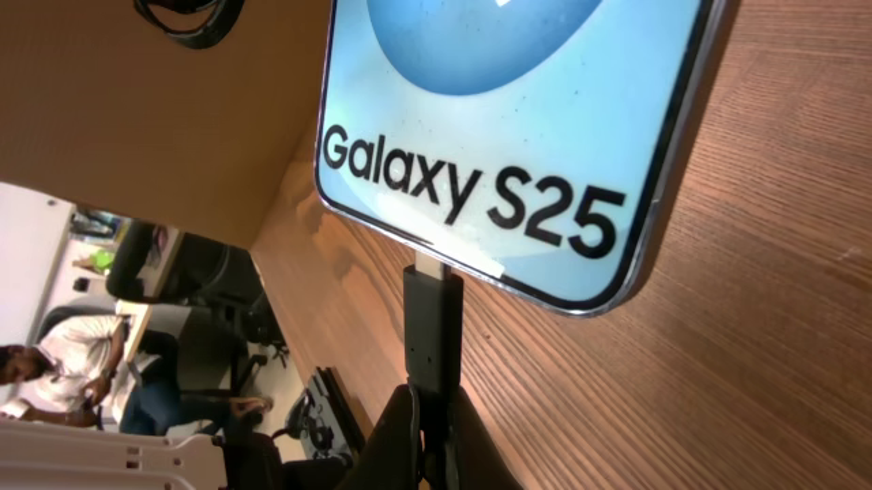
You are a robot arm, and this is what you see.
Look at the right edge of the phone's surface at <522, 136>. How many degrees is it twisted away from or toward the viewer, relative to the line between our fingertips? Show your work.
Normal (right, down, forward): x=-0.67, y=0.06, z=-0.74
Line between the fingertips: x=1.00, y=0.01, z=0.00
Result: Toward by 42 degrees.
